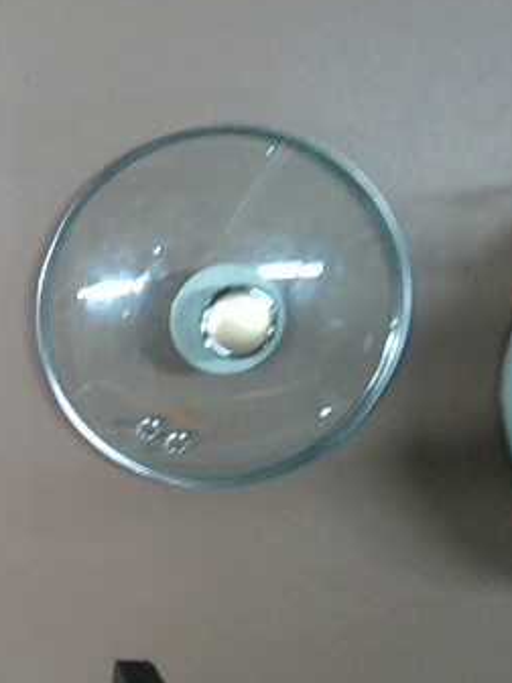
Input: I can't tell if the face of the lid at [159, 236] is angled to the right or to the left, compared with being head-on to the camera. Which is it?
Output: To the right
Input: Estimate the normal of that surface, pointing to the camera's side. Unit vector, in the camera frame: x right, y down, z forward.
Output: (0.26, 0.11, -0.96)
